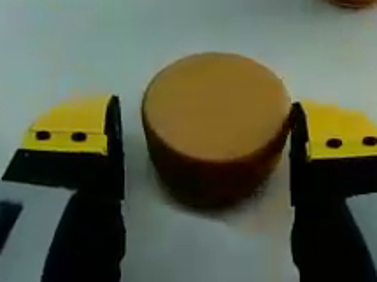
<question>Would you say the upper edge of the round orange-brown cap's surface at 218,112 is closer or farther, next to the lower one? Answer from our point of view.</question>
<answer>farther</answer>
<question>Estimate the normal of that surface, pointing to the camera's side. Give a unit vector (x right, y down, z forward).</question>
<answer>[0.04, -0.48, -0.88]</answer>
